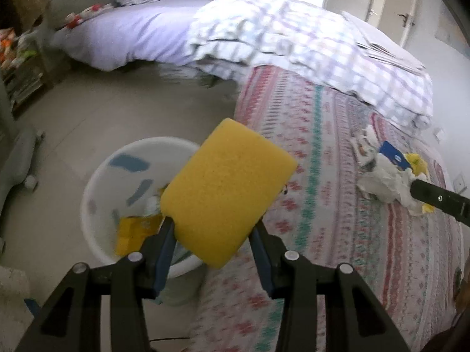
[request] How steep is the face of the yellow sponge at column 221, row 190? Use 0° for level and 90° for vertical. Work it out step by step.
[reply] Normal (right, down, forward): (0.04, -0.30, -0.95)
Up: (0.15, -0.54, -0.83)
Result: 16 degrees
